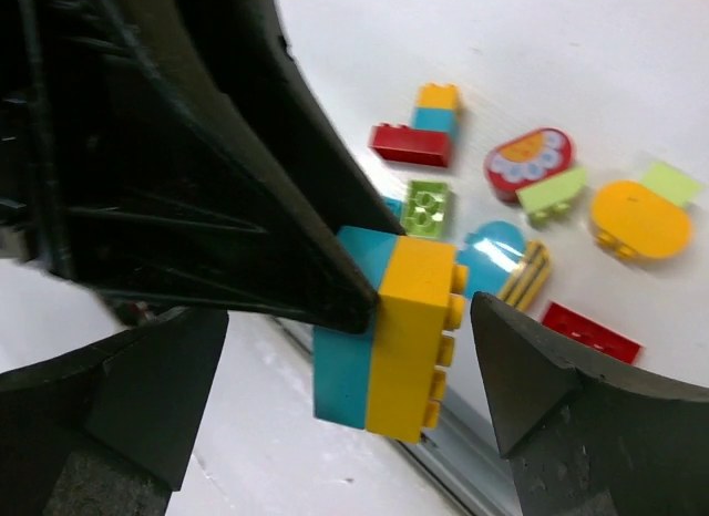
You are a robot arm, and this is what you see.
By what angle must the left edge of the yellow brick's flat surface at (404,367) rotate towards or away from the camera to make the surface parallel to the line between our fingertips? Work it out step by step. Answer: Normal (right, down, forward): [-0.25, 0.45, -0.86]
Line between the fingertips: [1.00, 0.00, -0.03]
Result: Turn it towards the camera by 13 degrees
